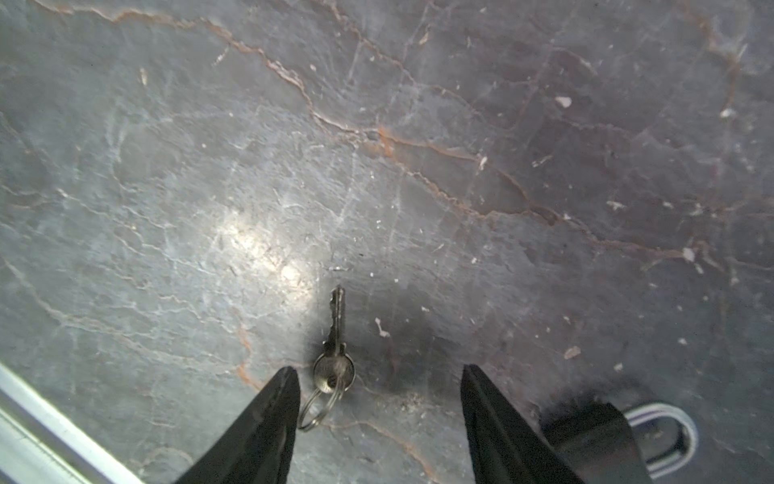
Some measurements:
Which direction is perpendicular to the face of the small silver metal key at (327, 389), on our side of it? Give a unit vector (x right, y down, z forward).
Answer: [0.02, 0.17, -0.99]
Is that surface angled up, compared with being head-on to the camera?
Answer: Nope
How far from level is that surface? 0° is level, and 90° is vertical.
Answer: 3 degrees
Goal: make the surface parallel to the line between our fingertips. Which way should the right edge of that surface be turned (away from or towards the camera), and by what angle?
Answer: Turn it away from the camera by 1 degree
